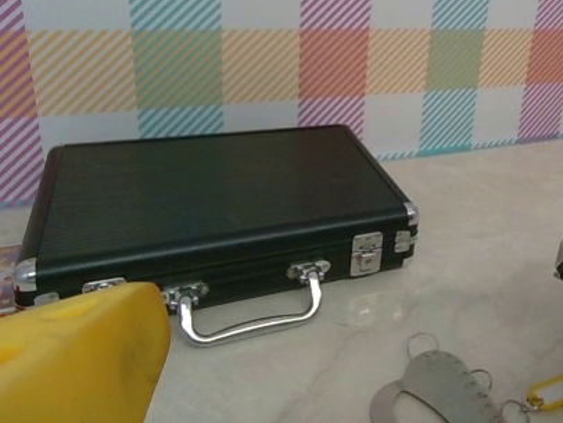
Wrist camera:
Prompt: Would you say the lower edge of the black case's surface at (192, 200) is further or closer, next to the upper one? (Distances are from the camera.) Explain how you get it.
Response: Normal (right, down, forward): [0.00, -0.84, -0.54]
Result: closer

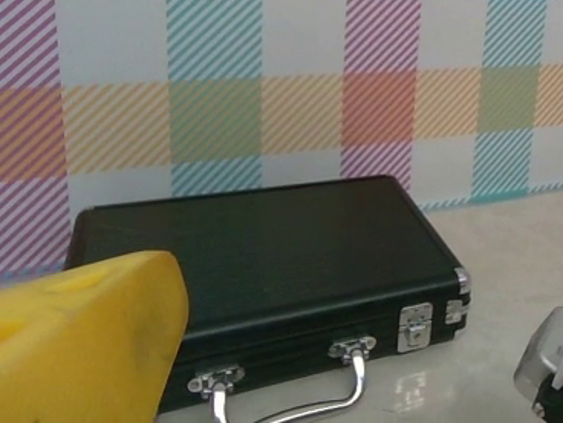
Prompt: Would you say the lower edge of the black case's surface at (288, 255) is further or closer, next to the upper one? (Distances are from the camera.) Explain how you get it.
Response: Normal (right, down, forward): [-0.02, -0.87, -0.49]
Result: closer

